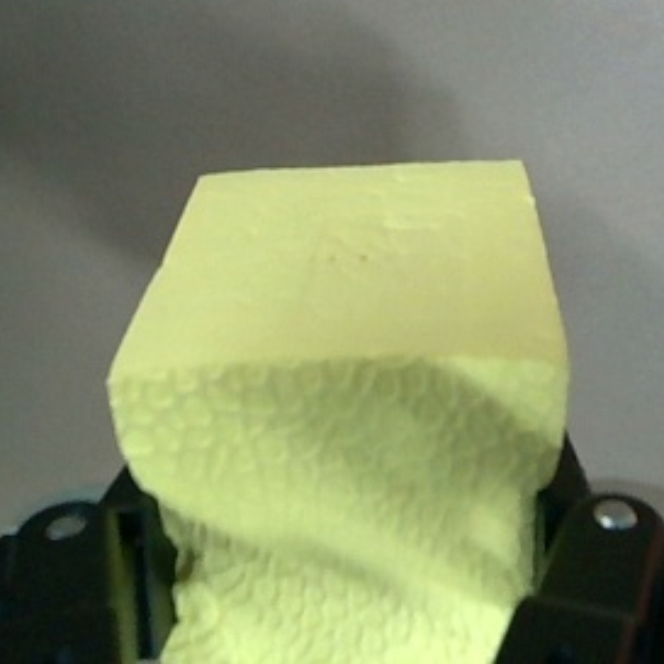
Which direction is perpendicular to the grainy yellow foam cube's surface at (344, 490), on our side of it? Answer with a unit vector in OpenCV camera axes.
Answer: (-0.08, 0.50, -0.86)
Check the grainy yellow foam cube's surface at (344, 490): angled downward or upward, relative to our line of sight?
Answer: downward
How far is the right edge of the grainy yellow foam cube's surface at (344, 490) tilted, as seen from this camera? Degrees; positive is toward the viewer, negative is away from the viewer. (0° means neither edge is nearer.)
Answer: 5
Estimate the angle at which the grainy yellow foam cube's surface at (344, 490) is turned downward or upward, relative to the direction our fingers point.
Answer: 8° downward
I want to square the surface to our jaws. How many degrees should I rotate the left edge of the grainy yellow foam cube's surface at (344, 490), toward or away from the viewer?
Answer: 0°
